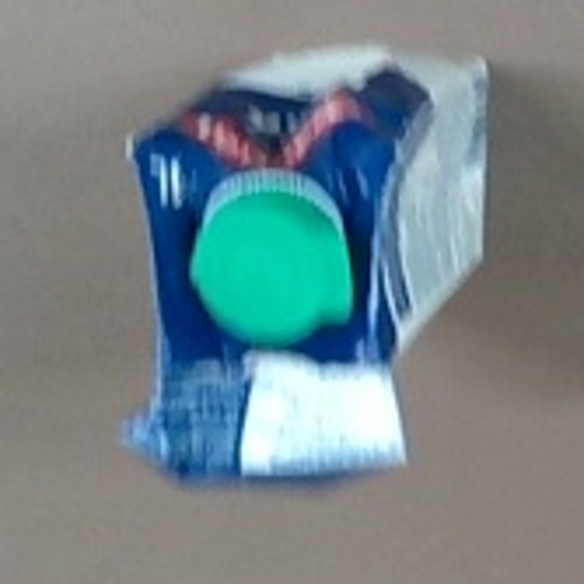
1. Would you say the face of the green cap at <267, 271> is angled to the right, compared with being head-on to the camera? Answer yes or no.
No.
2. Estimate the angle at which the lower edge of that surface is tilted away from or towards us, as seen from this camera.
17° away.
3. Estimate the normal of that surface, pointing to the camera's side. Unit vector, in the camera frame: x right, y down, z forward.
x=-0.24, y=0.30, z=-0.92
